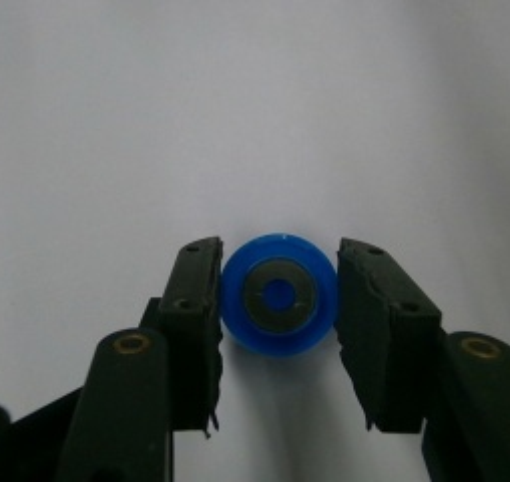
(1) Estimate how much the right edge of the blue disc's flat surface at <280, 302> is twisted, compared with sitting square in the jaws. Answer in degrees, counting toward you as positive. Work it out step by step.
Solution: Normal (right, down, forward): [0.08, -0.11, -0.99]
Line between the fingertips: [1.00, 0.01, 0.05]
Result: -2
